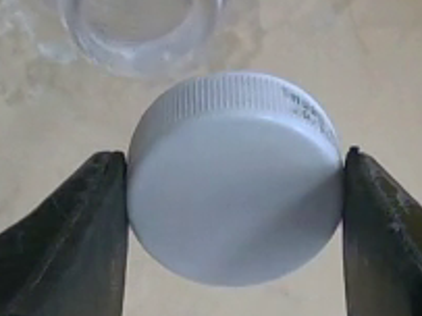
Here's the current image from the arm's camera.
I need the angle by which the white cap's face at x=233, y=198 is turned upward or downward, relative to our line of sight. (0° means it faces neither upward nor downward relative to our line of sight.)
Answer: 38° downward
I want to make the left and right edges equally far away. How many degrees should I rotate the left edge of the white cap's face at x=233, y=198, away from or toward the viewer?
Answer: turn it 4° away from the viewer
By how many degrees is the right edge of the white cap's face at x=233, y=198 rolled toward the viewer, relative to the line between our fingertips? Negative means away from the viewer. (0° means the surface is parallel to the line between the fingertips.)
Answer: -4
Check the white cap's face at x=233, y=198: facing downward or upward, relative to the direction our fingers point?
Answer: upward
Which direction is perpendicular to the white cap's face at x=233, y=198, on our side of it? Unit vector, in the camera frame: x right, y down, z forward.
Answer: x=0.03, y=0.58, z=-0.81
